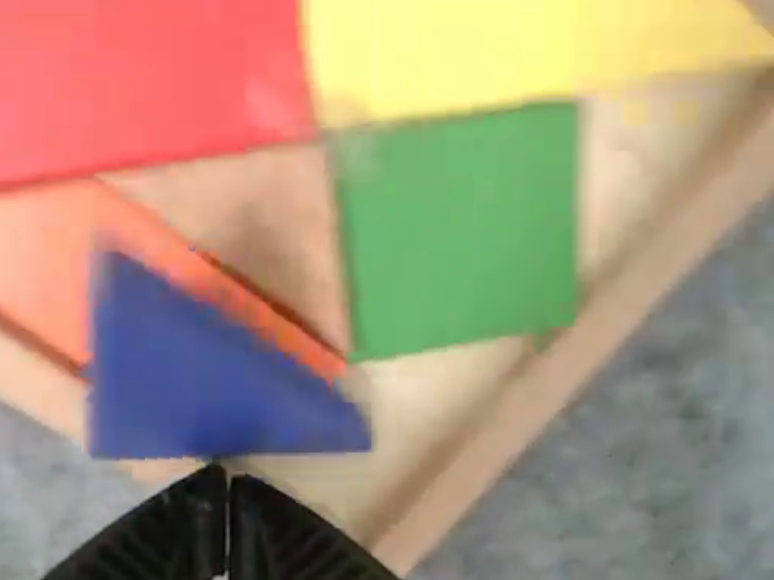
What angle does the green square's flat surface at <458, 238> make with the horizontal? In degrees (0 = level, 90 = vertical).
5°
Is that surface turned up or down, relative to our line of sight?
down
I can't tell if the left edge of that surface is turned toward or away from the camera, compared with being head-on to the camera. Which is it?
toward the camera
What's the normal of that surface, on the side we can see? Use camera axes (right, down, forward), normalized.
(0.23, 0.20, -0.95)
